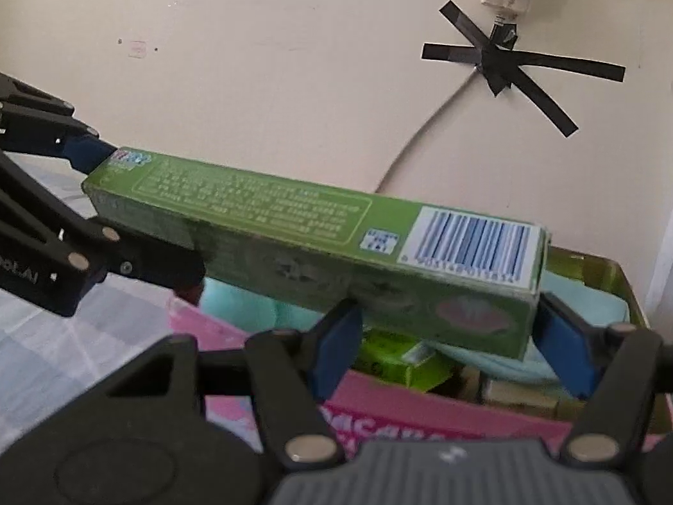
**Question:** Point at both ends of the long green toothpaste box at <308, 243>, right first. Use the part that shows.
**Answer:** <537, 302> and <87, 171>

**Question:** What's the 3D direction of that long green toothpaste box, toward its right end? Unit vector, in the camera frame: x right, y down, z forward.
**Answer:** [0.88, 0.24, -0.40]

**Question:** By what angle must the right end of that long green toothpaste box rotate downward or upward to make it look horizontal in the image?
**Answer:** Turn it up by 16 deg

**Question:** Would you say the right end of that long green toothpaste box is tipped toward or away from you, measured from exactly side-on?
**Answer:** Toward

